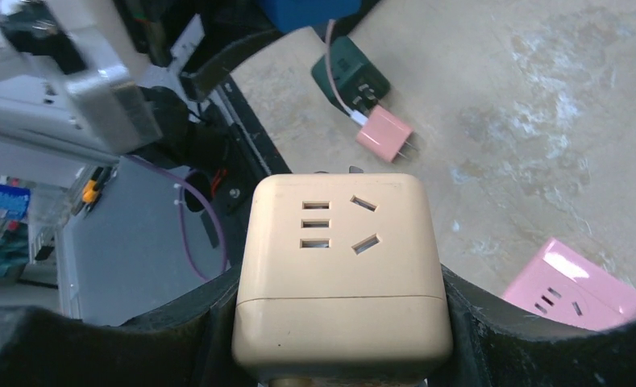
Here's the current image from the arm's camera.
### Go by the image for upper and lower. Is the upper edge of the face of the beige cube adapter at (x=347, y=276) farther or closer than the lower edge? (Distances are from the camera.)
farther

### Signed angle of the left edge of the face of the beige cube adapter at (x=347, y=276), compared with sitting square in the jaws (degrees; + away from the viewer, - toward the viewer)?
-2

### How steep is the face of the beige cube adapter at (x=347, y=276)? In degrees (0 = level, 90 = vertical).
39°

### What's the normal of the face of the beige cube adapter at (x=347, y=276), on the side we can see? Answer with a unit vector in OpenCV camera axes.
[-0.04, -0.57, -0.82]

